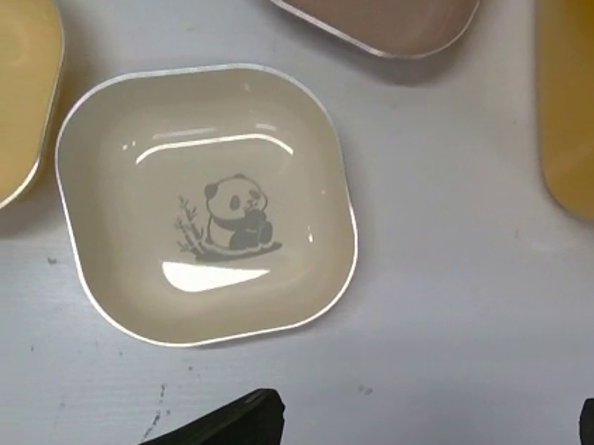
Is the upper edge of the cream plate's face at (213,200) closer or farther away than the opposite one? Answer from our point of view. farther away
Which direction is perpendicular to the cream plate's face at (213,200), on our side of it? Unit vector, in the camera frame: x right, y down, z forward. [-0.03, -0.16, -0.99]
